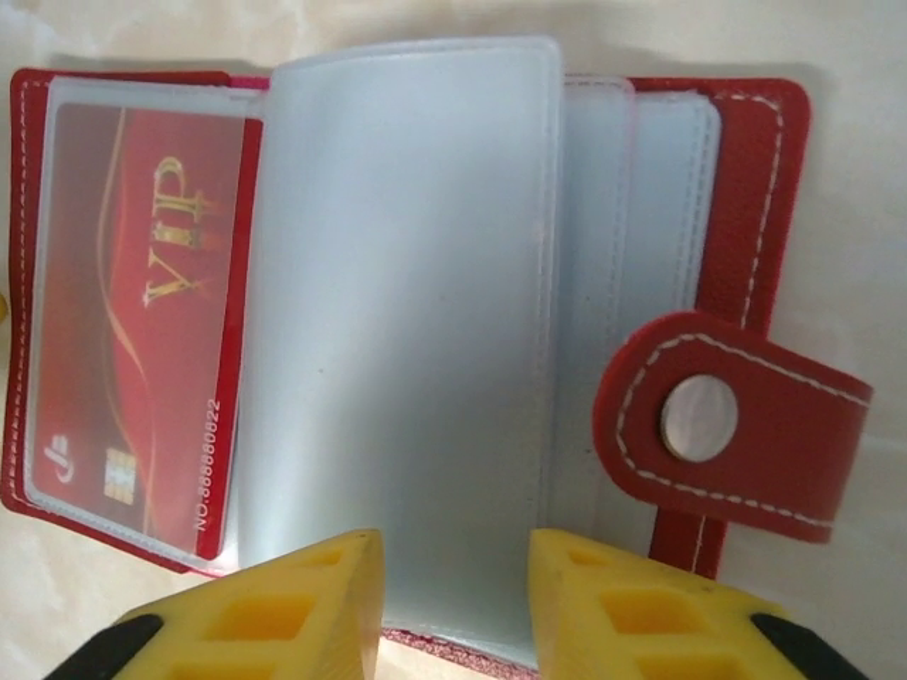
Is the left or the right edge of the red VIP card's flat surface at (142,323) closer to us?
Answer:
The right edge.
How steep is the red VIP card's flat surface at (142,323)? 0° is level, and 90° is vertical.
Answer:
2°.
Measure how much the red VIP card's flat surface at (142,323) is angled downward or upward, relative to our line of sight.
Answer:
3° downward.
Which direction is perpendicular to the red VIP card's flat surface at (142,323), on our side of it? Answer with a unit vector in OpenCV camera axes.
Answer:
(-0.36, 0.05, -0.93)
